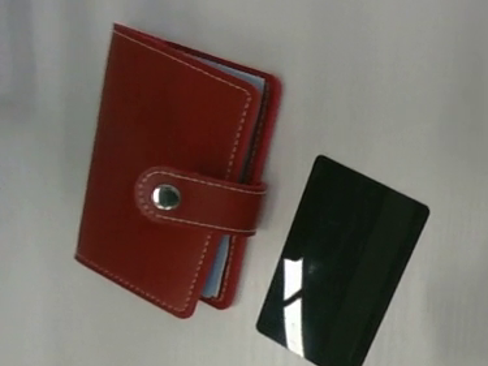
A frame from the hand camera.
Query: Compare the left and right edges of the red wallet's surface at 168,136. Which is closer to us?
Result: The right edge
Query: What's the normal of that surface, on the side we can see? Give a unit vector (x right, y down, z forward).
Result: (-0.56, -0.04, -0.83)
